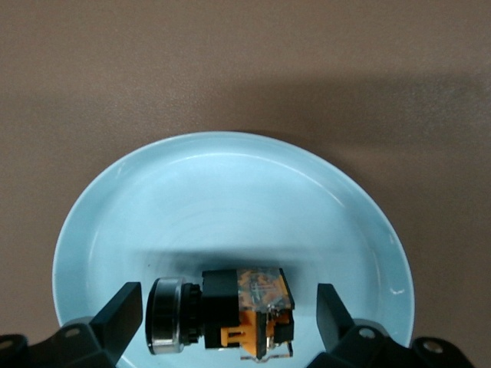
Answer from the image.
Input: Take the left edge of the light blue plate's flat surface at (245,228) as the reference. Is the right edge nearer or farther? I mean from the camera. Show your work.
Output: Normal (right, down, forward): x=-0.13, y=0.29, z=-0.95
Result: Nearer
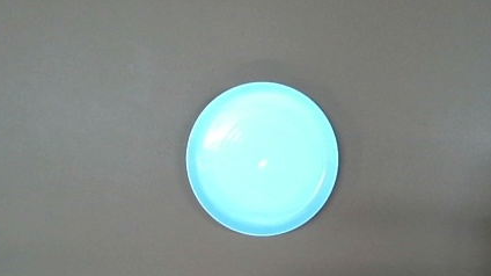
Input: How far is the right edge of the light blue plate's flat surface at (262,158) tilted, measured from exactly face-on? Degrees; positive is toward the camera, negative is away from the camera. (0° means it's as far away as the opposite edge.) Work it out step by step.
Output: Normal (right, down, forward): x=-0.08, y=-0.02, z=-1.00
Result: 2
